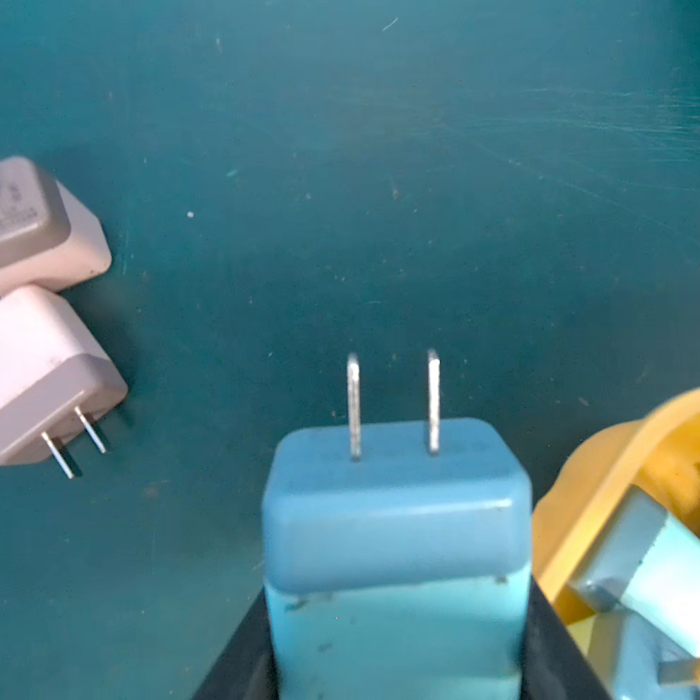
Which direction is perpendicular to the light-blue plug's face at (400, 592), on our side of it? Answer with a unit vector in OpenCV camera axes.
[0.01, 0.26, -0.97]

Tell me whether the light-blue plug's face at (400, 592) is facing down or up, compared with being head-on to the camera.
down

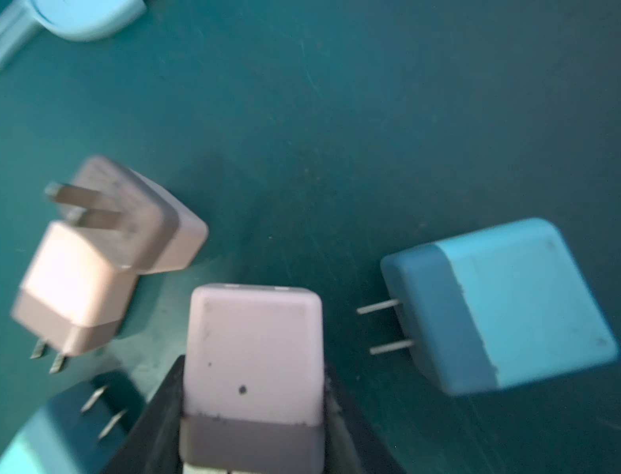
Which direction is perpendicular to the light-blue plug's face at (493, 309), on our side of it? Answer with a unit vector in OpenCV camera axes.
[0.03, -0.15, -0.99]

